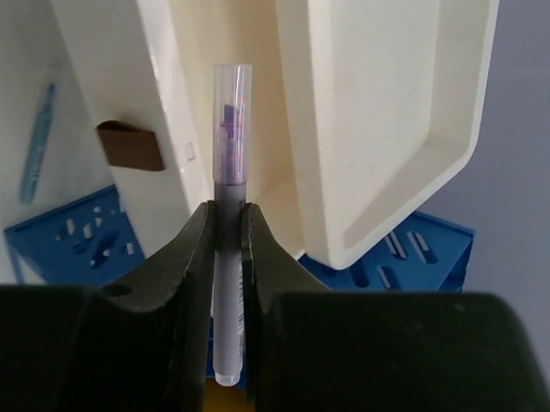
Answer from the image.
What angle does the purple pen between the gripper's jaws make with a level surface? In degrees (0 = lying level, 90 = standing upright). 5°
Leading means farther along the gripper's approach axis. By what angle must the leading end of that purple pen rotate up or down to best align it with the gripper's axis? turn it down by 52°
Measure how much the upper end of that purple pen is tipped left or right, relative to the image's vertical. right by 1°
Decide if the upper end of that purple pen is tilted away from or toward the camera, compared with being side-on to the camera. toward
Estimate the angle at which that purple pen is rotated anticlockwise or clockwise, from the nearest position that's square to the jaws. clockwise by 2°
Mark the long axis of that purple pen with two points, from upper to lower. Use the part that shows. (233, 64) and (226, 385)
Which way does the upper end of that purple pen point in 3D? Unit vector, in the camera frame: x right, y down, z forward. [0.05, -0.95, -0.32]
